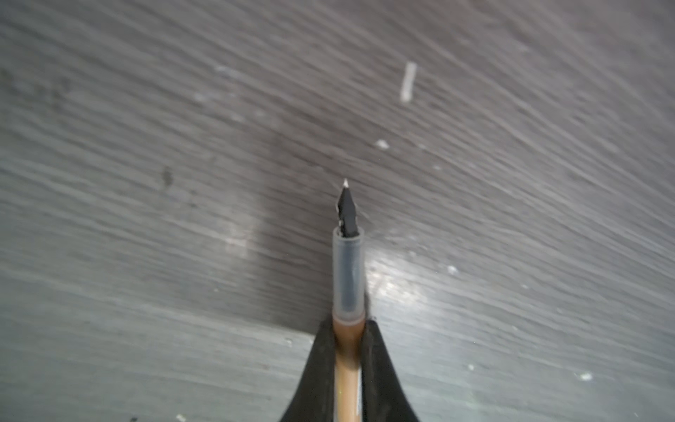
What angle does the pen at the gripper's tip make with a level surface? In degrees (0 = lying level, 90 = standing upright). 7°
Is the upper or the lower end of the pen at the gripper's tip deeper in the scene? Lower
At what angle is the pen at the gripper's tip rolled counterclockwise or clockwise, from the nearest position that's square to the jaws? 1° counterclockwise
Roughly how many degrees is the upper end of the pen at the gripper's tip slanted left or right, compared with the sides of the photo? 1° left
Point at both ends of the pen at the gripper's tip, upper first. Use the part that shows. (347, 179) and (350, 421)
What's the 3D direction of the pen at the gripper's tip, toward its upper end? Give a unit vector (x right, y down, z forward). [-0.02, -0.96, -0.27]
